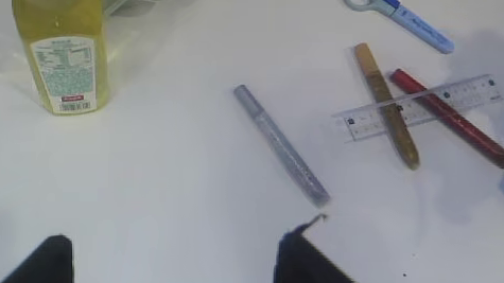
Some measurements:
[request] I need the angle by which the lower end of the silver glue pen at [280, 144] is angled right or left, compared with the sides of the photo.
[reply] right by 36 degrees
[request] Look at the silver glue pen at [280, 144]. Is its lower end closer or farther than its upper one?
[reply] closer
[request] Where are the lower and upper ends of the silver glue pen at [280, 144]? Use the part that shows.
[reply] [324, 205] and [238, 86]
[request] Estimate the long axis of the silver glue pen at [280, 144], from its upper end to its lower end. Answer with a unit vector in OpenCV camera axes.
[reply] (0.56, 0.81, -0.18)
